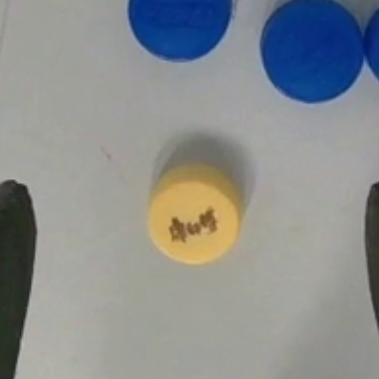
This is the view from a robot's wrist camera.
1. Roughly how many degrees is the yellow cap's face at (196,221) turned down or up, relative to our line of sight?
25 degrees down
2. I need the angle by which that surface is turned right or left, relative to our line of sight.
6 degrees left
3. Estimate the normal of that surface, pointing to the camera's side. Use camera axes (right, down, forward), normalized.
(-0.10, 0.38, -0.92)
